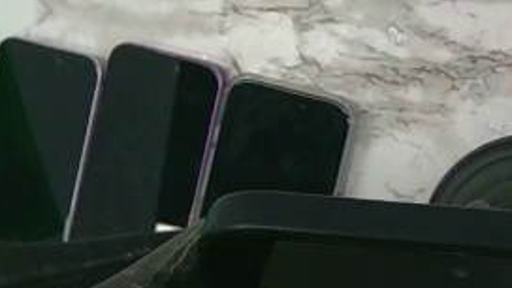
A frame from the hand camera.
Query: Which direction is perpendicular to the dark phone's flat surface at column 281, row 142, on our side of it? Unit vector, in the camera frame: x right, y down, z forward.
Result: (-0.44, -0.02, -0.90)
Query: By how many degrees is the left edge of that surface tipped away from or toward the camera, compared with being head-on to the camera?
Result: Away from the camera by 24 deg
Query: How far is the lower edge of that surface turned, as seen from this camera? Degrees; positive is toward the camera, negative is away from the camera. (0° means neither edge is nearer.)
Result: 1
